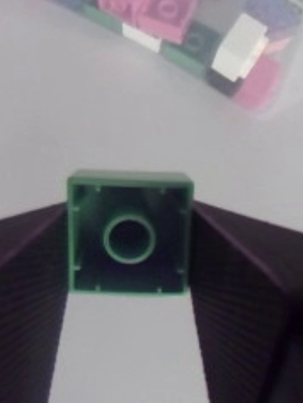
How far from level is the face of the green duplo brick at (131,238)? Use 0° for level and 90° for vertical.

22°.

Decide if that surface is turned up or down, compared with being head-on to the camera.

Down.

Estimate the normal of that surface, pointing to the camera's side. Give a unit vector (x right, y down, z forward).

[0.03, 0.24, -0.97]

